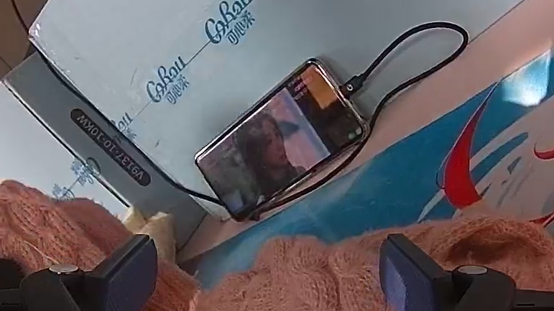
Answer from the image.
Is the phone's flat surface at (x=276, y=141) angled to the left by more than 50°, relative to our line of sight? No.
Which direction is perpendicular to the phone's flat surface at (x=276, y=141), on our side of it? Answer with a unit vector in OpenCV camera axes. (-0.47, 0.30, -0.83)
